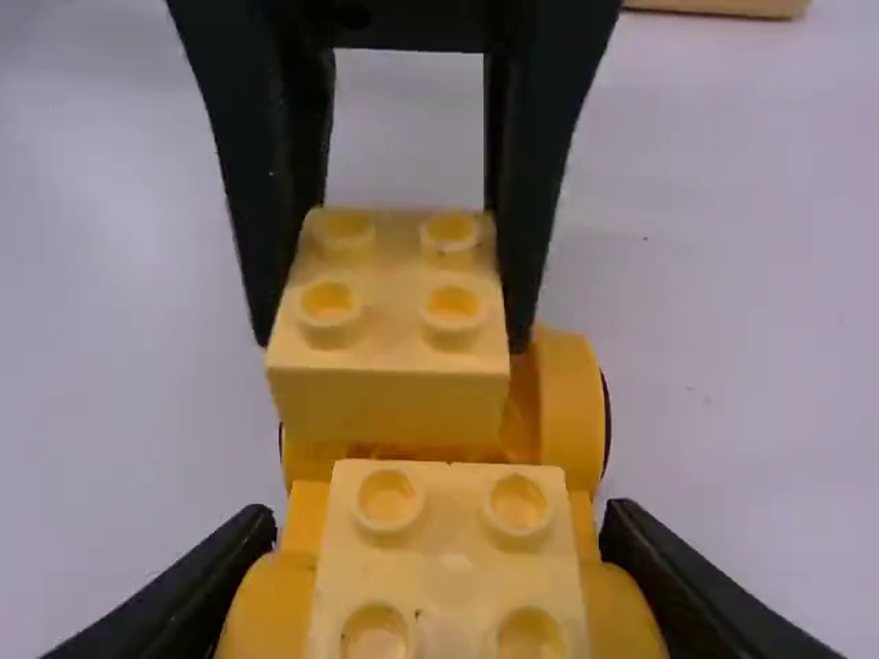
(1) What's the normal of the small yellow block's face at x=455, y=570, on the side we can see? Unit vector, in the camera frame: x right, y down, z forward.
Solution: x=0.00, y=-0.67, z=-0.74
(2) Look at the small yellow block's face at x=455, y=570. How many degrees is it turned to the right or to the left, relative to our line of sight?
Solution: 2 degrees right
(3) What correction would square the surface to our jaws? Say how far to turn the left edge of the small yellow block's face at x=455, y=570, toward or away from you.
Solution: turn it 1 degree away from me
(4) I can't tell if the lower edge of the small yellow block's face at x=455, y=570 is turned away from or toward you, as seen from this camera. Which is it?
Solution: toward
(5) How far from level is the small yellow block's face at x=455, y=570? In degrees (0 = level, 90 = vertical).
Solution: 2 degrees
